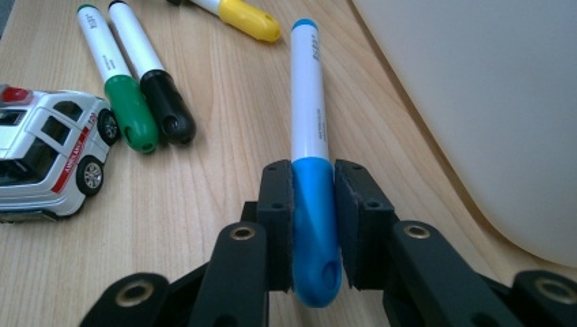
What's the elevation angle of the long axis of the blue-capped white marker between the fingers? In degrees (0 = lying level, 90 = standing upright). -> 3°.
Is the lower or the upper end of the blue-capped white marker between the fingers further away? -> Upper.
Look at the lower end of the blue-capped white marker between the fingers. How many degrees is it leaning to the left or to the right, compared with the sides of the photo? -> 3° right.
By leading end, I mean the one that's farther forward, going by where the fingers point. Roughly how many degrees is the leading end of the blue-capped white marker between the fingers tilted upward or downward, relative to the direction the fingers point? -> 42° up.
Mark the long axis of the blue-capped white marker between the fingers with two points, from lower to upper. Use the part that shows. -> <320, 307> and <305, 19>
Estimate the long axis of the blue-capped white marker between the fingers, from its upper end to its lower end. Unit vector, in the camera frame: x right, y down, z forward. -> x=0.00, y=0.87, z=-0.50
